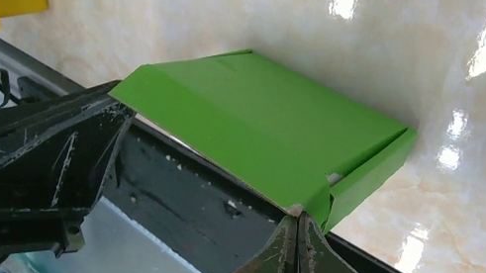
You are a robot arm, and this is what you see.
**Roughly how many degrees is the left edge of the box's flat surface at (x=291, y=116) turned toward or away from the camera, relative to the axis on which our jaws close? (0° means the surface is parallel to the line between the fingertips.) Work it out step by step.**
Normal (right, down, forward): [0.14, -0.84, -0.52]
Line between the fingertips: [0.99, 0.00, -0.15]
Result: toward the camera by 12°

